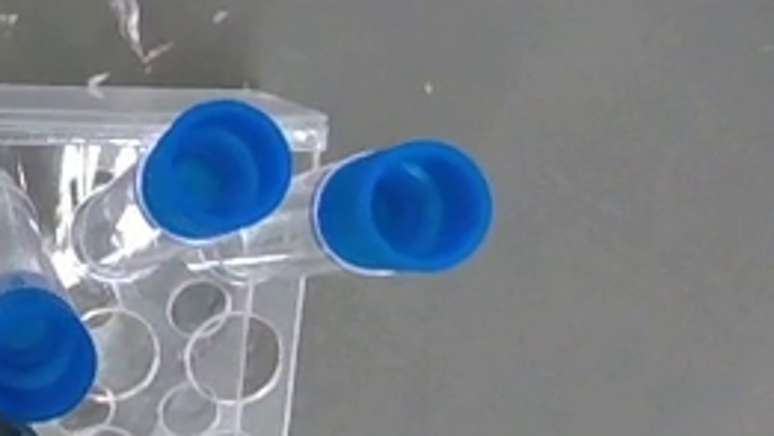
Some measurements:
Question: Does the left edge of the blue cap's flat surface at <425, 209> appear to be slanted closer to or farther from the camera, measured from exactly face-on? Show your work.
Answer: Normal (right, down, forward): (0.34, 0.04, -0.94)
Result: closer to the camera

